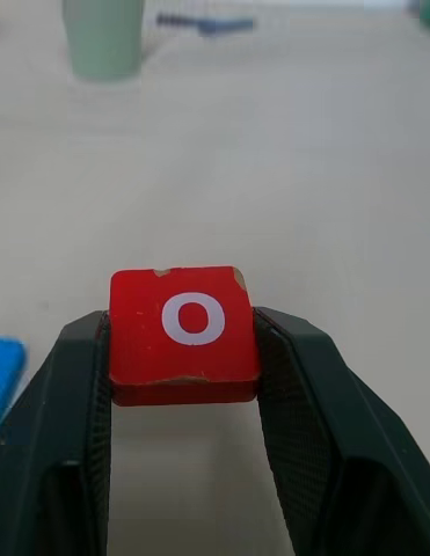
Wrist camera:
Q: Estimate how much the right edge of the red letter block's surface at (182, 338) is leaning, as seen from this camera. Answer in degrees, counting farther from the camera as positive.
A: 5
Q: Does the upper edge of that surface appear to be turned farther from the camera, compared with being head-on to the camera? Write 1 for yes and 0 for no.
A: 1
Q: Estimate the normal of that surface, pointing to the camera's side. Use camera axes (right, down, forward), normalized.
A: x=0.12, y=-0.63, z=-0.77
